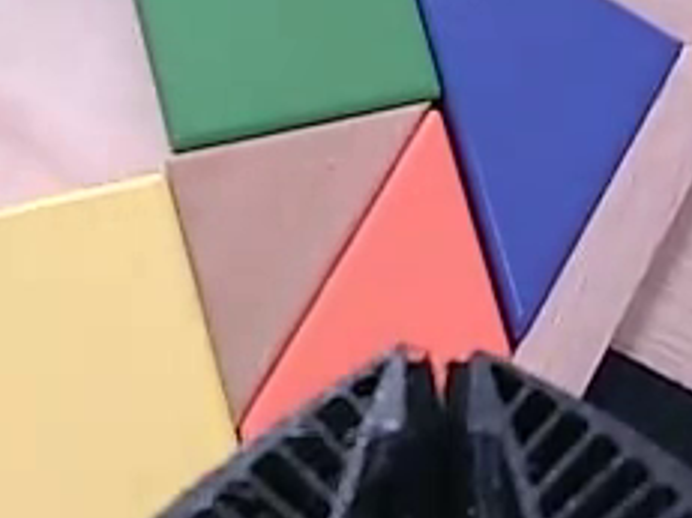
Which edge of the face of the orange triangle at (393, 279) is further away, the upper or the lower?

the upper edge

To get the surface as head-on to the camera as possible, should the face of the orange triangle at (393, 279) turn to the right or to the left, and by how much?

turn it 10° to the left

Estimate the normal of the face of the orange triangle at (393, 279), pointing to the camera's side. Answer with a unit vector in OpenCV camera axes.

[0.13, -0.18, -0.97]

